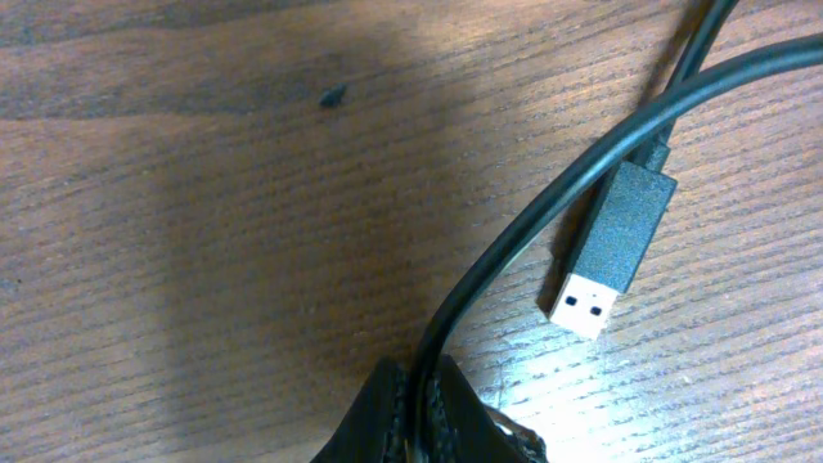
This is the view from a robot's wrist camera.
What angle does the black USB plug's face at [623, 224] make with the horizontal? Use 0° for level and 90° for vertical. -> 7°.
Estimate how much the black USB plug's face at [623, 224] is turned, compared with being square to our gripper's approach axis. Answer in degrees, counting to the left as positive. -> 4
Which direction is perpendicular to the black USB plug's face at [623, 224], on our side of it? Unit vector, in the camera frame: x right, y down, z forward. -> [-0.07, 0.12, -0.99]
